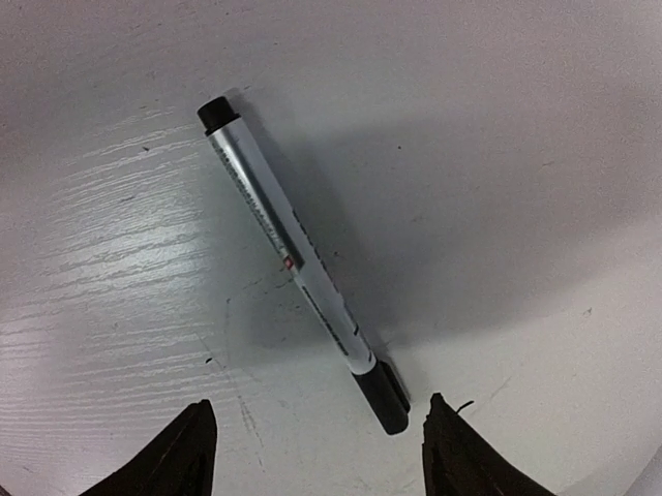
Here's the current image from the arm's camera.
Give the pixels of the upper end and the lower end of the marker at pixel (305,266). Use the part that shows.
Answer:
(210,101) and (404,429)
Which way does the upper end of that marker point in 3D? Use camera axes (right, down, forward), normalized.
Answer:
[-0.45, -0.82, -0.36]
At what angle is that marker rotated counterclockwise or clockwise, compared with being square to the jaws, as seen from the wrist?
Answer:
27 degrees CCW
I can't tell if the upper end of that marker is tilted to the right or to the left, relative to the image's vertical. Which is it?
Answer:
Left
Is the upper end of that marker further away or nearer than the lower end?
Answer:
Nearer
